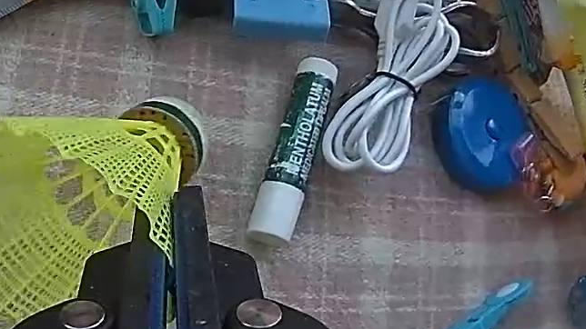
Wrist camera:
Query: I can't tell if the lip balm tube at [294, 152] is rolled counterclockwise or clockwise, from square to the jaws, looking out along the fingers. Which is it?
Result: Clockwise
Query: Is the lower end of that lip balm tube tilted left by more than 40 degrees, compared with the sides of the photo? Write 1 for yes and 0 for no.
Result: 0
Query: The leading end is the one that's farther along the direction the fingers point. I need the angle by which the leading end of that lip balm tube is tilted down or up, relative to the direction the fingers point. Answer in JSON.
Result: {"direction": "up", "degrees": 46}
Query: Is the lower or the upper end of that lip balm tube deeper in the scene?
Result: The upper end
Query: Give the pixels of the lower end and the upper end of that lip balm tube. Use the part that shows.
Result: [264, 246] and [321, 57]
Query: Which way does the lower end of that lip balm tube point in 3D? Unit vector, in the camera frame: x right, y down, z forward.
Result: x=-0.26, y=0.90, z=-0.36
